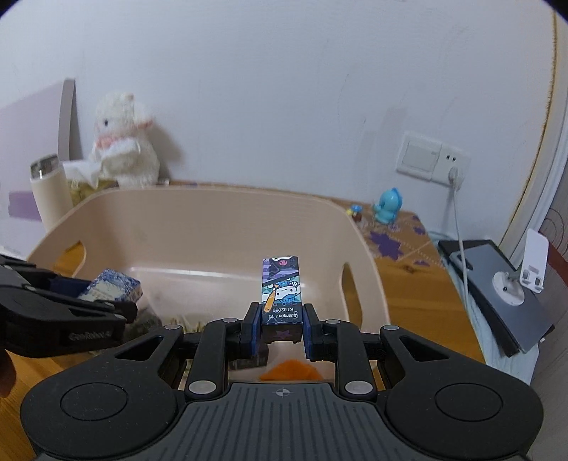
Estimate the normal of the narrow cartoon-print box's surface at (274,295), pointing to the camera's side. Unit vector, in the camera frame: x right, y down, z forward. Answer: [-0.10, -0.81, -0.58]
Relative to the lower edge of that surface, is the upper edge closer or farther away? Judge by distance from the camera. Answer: Farther away
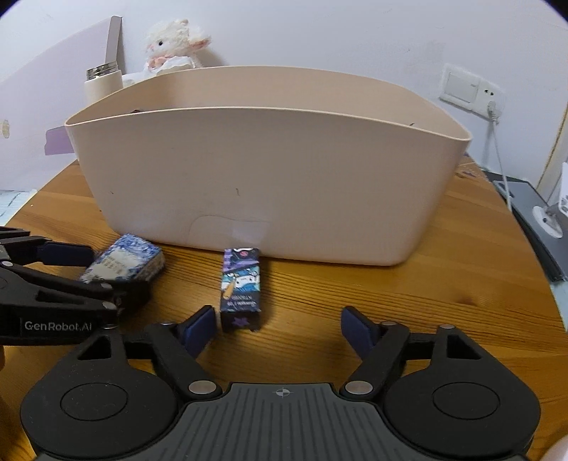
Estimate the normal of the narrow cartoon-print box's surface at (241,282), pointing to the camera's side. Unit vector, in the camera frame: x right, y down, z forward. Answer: [0.06, -0.75, -0.65]
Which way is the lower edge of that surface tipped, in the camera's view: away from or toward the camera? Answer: Toward
